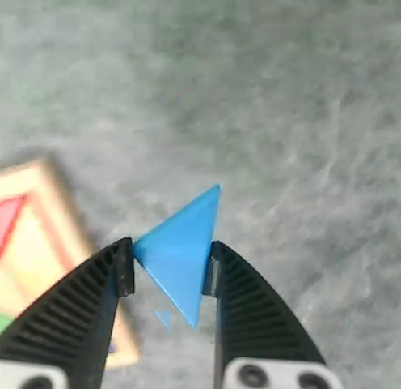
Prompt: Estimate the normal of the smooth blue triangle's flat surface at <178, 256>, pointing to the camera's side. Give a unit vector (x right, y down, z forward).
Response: x=0.07, y=-0.05, z=-1.00

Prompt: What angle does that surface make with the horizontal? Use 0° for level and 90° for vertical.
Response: 32 degrees

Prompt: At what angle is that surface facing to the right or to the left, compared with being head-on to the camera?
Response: right by 1 degree

